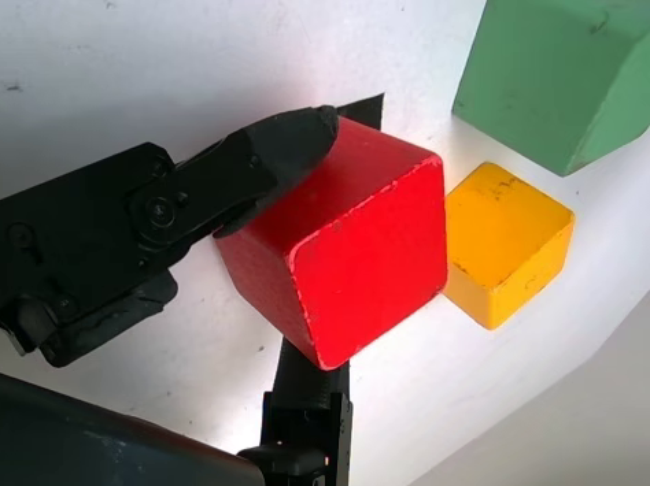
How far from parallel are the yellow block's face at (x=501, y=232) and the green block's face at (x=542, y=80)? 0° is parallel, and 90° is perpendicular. 62°
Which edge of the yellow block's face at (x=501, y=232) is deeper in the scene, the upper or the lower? The upper edge
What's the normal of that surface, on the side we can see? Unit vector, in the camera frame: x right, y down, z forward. x=-0.25, y=-0.45, z=-0.86
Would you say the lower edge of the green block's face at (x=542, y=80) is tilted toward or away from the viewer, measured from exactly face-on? Away from the viewer
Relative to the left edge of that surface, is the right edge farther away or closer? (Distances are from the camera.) Closer
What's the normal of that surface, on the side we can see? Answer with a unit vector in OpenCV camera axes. x=-0.71, y=0.42, z=-0.56
